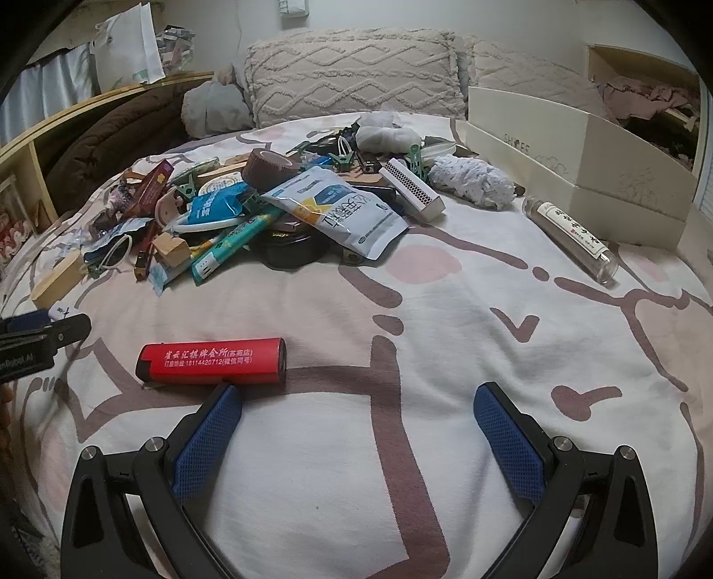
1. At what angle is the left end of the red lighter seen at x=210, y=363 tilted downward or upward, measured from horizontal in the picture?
1° down
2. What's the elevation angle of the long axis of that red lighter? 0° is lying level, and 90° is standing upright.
0°
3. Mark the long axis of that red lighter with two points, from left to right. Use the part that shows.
x=135, y=363 and x=287, y=361
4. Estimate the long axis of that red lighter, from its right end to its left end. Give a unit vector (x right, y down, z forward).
(-1.00, 0.09, -0.01)
